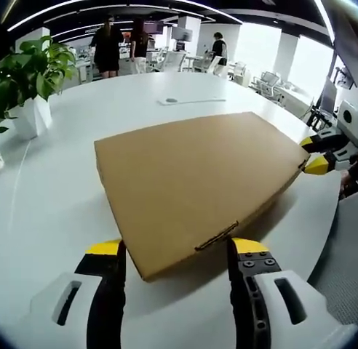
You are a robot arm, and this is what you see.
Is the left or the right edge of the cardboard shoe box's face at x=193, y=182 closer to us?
Left.
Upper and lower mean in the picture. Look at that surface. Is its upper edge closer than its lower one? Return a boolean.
False
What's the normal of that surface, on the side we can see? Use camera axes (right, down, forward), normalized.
x=0.09, y=-0.68, z=-0.73
